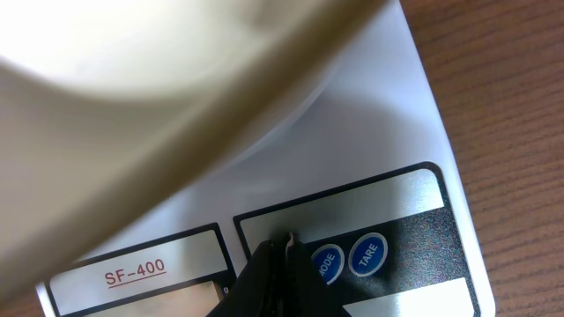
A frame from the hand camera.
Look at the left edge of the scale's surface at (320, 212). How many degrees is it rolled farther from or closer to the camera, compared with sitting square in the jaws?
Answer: 5 deg farther
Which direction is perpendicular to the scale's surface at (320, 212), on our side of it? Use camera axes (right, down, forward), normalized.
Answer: x=-0.09, y=0.06, z=-0.99
